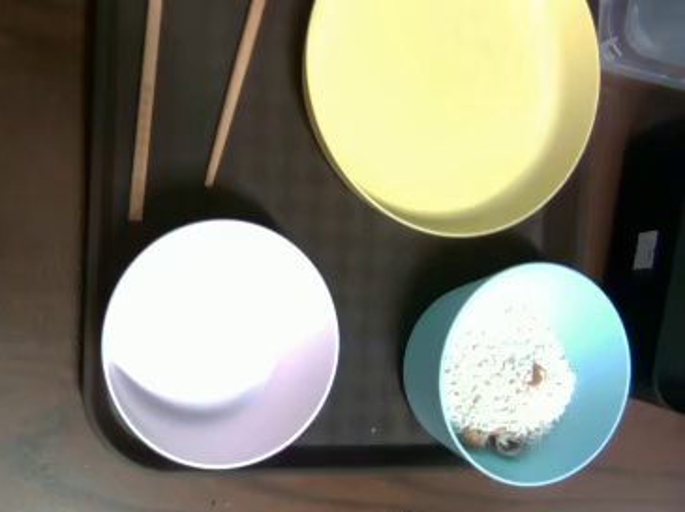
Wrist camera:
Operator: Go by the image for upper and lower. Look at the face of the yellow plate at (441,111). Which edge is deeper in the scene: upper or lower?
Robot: upper
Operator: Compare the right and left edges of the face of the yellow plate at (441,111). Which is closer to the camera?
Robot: left
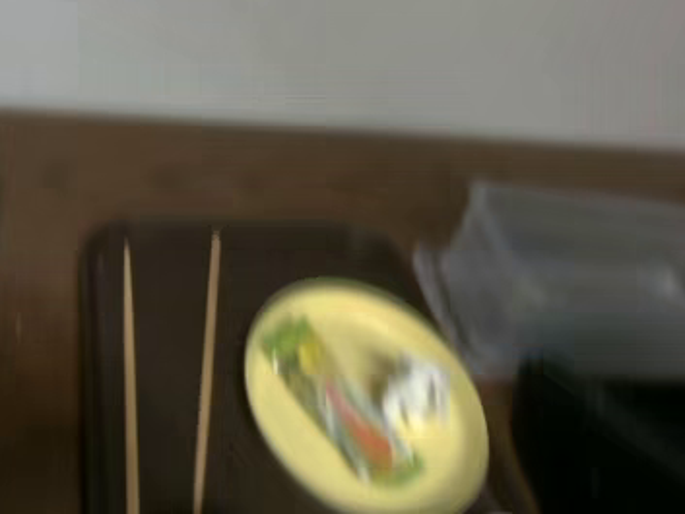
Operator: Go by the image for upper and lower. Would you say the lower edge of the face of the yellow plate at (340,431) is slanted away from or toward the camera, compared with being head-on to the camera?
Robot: toward
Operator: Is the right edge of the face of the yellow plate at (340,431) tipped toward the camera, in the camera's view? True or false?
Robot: false
